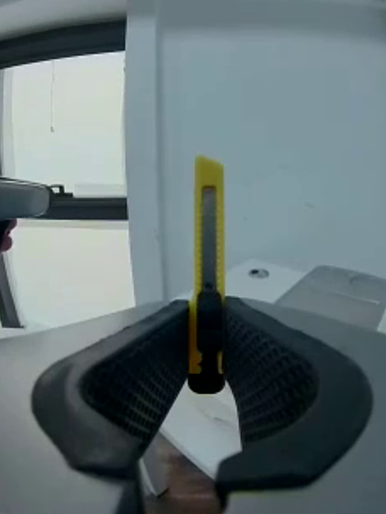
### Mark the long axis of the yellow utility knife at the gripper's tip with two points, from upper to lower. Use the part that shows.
210,156 and 206,393

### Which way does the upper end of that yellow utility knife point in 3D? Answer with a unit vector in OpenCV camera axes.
(0.03, -1.00, 0.00)

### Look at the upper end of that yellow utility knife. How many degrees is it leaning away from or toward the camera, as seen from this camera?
3° toward.

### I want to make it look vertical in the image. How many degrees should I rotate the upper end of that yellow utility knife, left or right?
Turn it 1° left.

